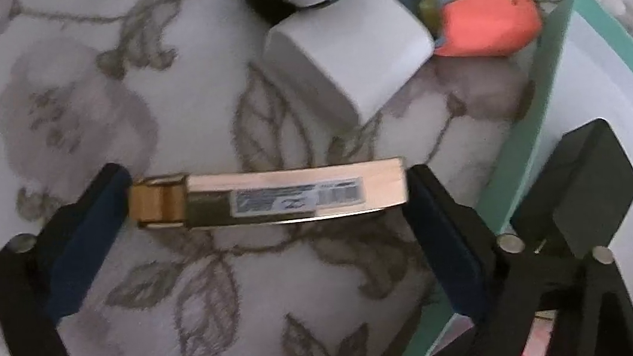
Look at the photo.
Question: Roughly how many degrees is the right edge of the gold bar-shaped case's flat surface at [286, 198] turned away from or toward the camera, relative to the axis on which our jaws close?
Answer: 4 deg away from the camera.

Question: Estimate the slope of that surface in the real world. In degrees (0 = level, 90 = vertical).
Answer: 9 deg.

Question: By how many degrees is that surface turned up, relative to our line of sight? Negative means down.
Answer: -4

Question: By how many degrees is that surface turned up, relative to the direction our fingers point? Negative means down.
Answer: 31

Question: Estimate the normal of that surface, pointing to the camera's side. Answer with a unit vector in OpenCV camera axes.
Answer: [0.21, 0.02, -0.98]

